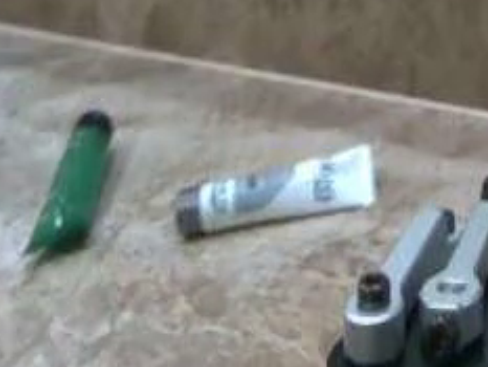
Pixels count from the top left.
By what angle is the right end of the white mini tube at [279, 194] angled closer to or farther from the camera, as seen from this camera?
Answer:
Closer to the camera by 3 deg
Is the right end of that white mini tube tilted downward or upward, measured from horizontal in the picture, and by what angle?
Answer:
Upward by 10 deg
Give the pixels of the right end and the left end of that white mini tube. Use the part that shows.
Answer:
[374, 177] and [175, 212]
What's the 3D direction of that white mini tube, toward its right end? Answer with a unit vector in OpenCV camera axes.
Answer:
x=0.99, y=-0.09, z=-0.09
